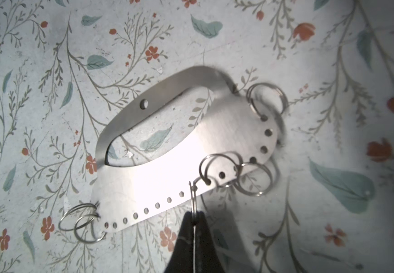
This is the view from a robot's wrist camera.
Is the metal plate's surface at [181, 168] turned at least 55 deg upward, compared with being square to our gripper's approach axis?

Nope

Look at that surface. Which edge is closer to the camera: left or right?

Right

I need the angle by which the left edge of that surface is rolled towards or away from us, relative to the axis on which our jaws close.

20 deg away

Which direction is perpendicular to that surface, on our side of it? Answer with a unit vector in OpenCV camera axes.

x=-0.32, y=-0.10, z=-0.94

